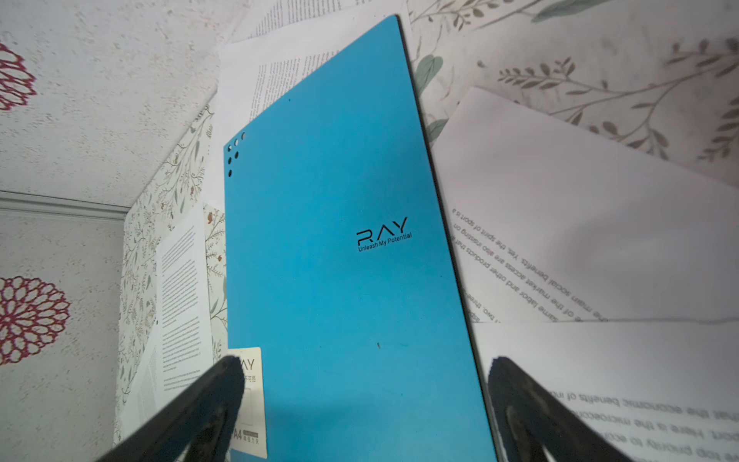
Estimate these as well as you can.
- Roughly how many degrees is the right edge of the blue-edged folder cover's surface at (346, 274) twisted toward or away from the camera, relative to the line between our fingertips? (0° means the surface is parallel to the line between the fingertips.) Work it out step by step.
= Normal (right, down, forward): x=-0.52, y=-0.11, z=-0.85
Line between the fingertips: x=1.00, y=0.00, z=0.02
Result: 33° toward
